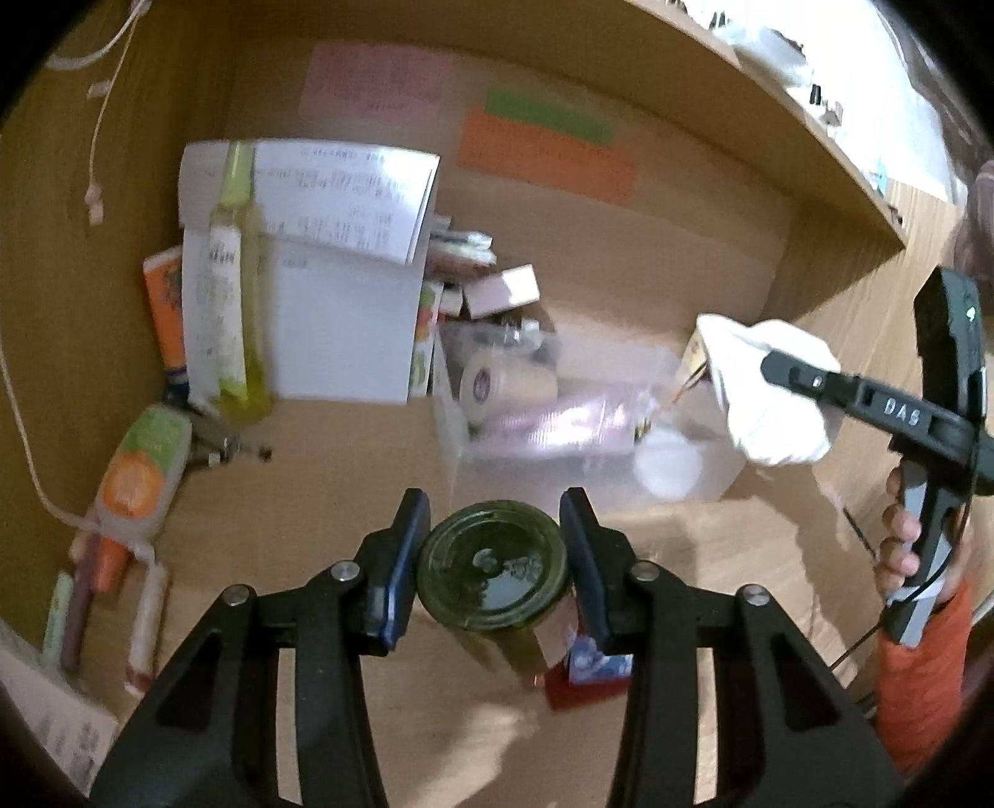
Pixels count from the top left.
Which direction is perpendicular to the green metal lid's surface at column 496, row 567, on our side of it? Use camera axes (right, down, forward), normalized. [-0.07, -0.75, -0.66]
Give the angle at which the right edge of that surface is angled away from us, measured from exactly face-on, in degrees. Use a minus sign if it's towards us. -4
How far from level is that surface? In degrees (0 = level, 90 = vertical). 18°.
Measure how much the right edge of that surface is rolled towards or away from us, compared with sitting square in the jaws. Towards by 5°.
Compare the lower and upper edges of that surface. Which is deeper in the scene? Upper.
